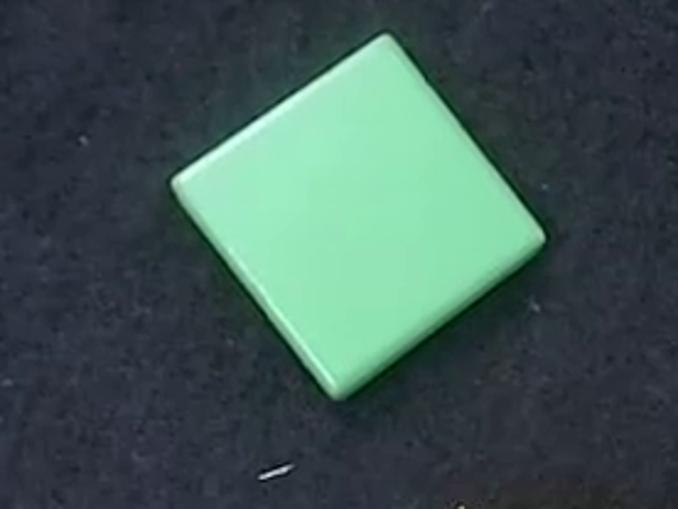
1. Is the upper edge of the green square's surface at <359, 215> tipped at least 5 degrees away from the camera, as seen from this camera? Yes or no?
Yes.
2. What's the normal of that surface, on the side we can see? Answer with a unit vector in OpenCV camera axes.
[-0.02, -0.22, -0.98]
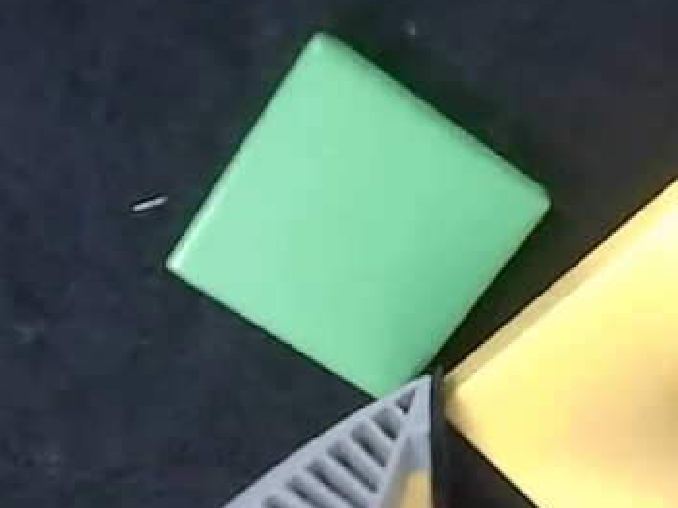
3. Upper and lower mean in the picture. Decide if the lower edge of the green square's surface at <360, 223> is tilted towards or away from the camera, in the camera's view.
Away from the camera.
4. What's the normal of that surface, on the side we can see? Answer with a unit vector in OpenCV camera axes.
[-0.13, 0.34, -0.93]
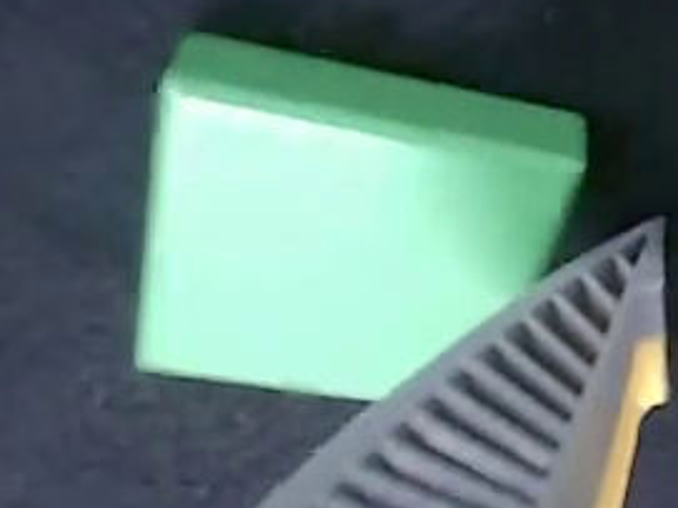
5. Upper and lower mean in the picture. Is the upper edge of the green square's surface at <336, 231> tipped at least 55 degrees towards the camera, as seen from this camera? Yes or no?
No.
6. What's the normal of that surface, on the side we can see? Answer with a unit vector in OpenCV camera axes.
[-0.12, 0.69, -0.71]
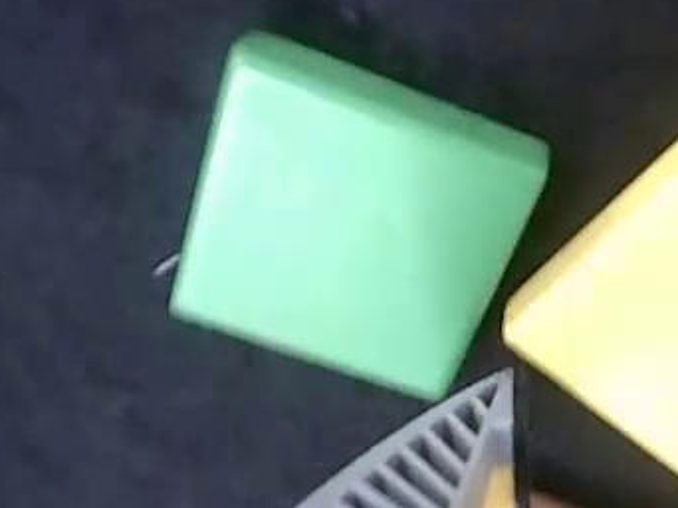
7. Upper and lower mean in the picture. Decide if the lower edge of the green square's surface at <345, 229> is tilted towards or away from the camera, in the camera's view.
Away from the camera.
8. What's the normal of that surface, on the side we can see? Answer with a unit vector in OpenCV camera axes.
[-0.20, 0.52, -0.83]
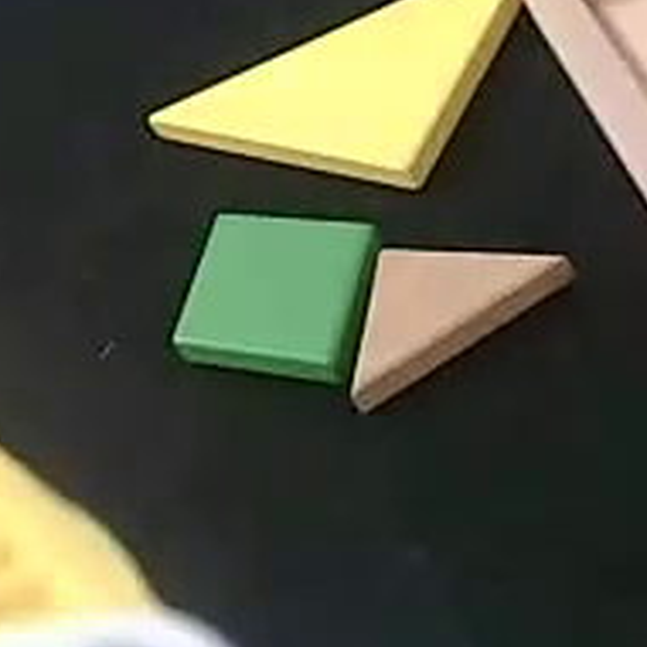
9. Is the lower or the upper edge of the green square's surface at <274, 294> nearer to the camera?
The lower edge.
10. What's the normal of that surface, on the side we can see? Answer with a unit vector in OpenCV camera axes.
[-0.38, -0.54, -0.76]
